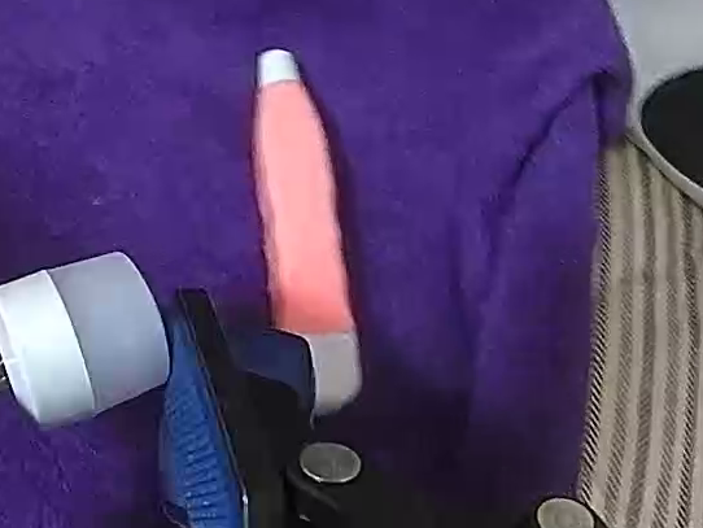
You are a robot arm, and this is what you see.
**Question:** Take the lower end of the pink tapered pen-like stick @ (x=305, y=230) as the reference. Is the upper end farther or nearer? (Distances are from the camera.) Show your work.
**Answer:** Ends: upper (x=266, y=51); lower (x=335, y=410)
Axis, lower to upper (right, down, forward): (-0.20, -0.89, 0.41)
Result: Farther.

